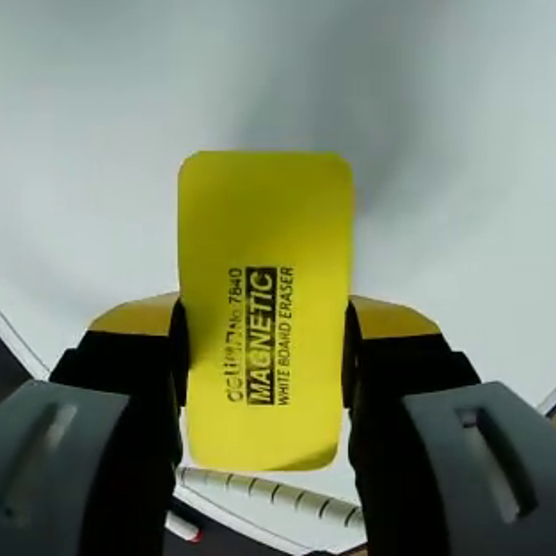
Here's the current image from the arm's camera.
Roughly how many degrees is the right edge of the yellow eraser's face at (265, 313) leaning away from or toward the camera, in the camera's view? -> 0 degrees
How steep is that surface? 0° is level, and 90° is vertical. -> 7 degrees
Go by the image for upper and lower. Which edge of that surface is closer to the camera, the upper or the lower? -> upper
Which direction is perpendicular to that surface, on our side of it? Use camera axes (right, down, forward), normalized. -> [0.04, 0.20, -0.98]
